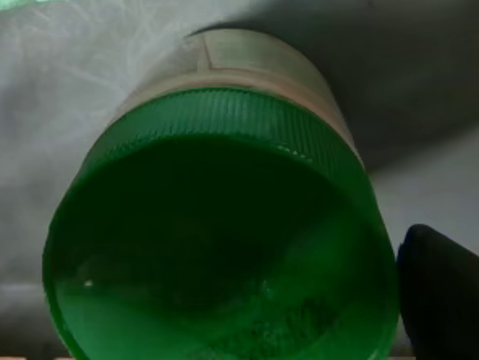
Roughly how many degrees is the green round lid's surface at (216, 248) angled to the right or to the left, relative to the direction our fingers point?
left by 7 degrees
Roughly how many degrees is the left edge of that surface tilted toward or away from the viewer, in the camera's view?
away by 4 degrees
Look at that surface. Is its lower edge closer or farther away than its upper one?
farther away
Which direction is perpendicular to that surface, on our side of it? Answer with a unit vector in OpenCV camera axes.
(-0.01, 0.44, -0.90)
